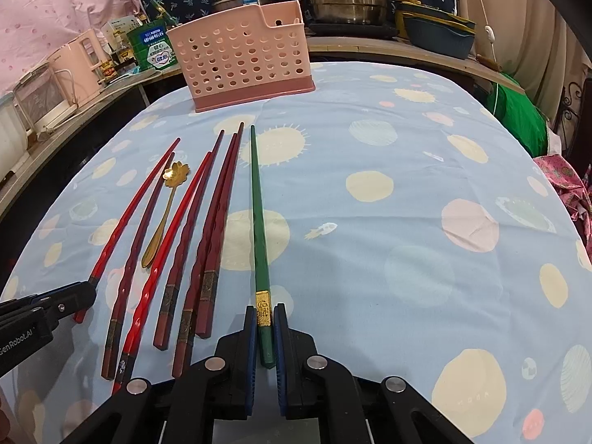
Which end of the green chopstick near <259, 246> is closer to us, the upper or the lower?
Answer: the lower end
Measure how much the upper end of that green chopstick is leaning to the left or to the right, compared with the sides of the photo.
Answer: to the left by 3°
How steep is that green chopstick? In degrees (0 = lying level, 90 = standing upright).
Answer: 1°
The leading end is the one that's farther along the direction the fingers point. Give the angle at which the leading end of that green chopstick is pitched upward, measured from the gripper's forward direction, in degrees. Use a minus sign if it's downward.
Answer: 37
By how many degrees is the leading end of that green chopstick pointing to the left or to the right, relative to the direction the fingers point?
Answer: to the left by 4°
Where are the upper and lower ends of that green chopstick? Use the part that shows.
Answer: <253, 125> and <267, 368>
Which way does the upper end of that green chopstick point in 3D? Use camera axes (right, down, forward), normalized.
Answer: [-0.14, -0.70, 0.70]
